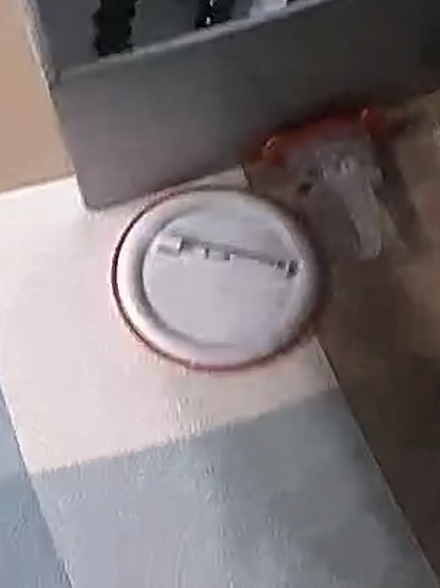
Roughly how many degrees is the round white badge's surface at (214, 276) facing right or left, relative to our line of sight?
2° right

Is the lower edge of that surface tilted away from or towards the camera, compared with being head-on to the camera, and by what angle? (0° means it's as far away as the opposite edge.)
12° towards

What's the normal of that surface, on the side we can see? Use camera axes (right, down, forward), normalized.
x=0.03, y=-0.19, z=-0.98

